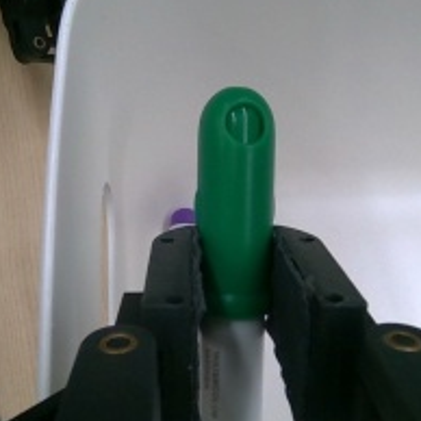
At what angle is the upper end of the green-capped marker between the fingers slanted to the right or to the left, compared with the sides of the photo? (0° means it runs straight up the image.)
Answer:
1° to the right
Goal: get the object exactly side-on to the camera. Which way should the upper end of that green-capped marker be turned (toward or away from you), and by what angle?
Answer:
turn it 2° toward me
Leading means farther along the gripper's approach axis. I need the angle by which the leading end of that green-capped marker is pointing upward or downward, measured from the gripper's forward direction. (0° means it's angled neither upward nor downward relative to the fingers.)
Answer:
74° upward
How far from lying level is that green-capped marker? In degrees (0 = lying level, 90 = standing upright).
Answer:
19°
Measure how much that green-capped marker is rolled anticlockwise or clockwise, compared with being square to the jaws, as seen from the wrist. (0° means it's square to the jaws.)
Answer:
1° clockwise
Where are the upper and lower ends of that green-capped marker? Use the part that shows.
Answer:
x=239, y=87 and x=234, y=318
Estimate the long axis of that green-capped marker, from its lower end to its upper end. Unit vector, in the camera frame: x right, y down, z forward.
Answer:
x=0.02, y=-1.00, z=0.02
